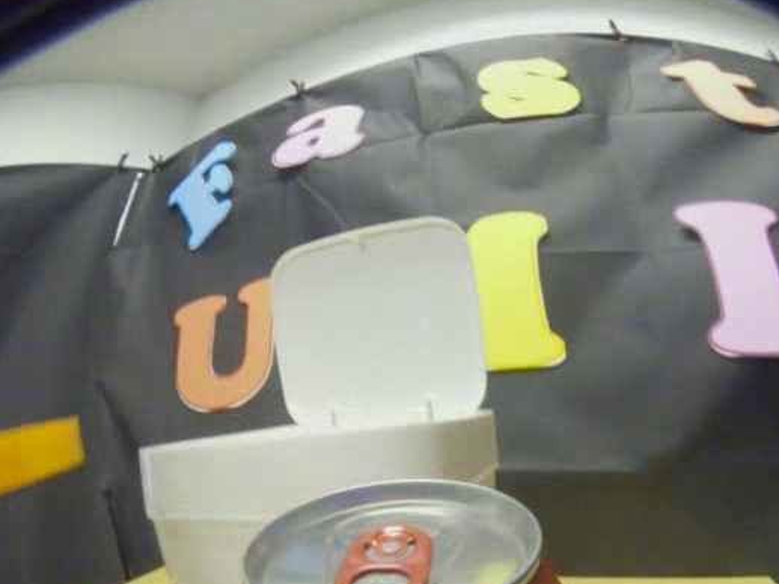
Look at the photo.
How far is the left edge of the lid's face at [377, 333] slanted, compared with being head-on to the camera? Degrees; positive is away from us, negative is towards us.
26
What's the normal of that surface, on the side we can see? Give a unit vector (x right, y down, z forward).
[-0.41, -0.21, -0.89]
